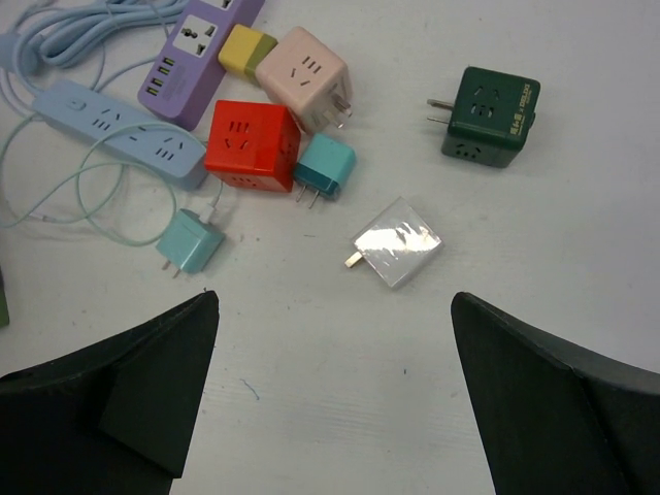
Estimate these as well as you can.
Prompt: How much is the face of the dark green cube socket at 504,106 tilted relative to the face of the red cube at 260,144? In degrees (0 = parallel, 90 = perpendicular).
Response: 2°

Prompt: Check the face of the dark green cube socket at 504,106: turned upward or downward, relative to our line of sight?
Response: up

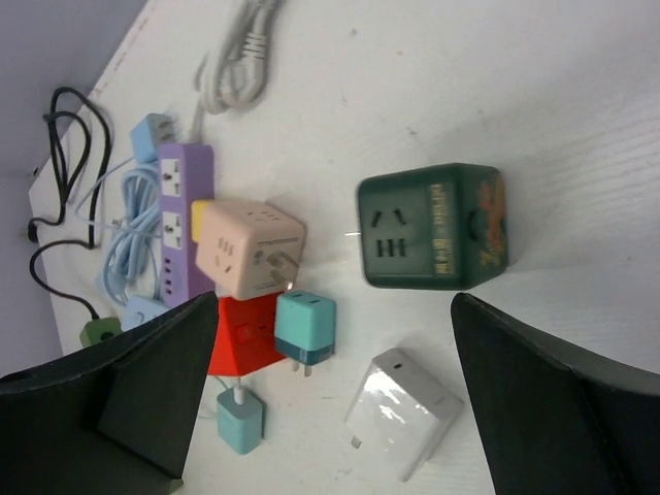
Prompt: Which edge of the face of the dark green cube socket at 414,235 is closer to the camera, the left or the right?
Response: the right edge

